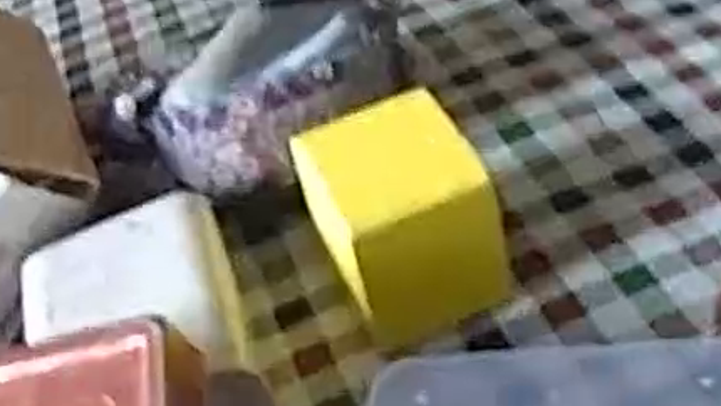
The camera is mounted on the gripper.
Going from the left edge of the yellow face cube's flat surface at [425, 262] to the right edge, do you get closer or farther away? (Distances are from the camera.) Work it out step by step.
Normal (right, down, forward): x=0.32, y=0.54, z=-0.78
Result: farther away

